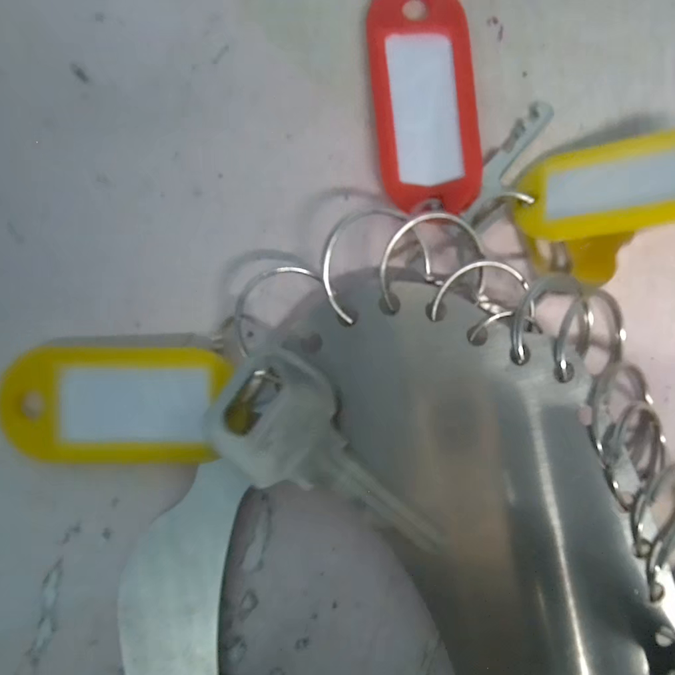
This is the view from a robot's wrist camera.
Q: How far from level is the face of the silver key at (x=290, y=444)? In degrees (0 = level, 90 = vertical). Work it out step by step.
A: Normal (right, down, forward): [-0.07, -0.09, -0.99]
Up: [-0.15, -0.16, -0.98]
Result: 6 degrees
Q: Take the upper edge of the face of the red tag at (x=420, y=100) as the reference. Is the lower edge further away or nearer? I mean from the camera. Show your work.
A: Normal (right, down, forward): [-0.14, -0.16, -0.98]
Result: nearer
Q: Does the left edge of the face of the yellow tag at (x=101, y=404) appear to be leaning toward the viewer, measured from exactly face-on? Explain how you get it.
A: Normal (right, down, forward): [-0.14, -0.16, -0.98]
Result: no
